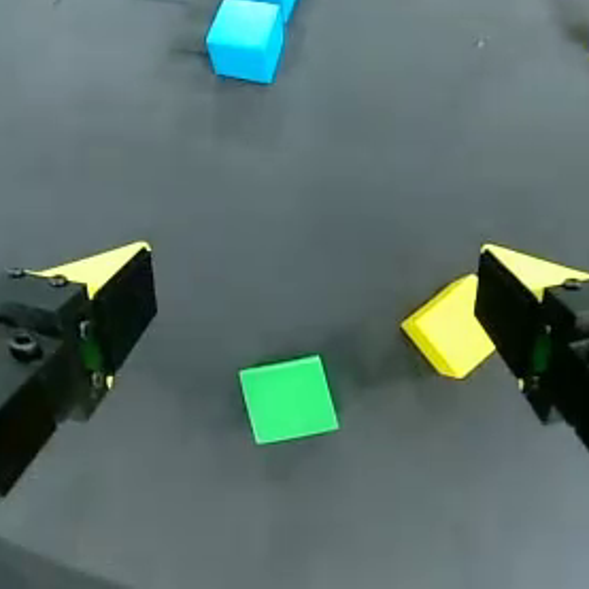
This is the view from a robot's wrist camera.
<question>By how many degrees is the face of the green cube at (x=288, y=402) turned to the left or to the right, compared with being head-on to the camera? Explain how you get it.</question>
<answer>Normal (right, down, forward): x=-0.02, y=-0.08, z=-1.00
Result: to the left by 2 degrees</answer>
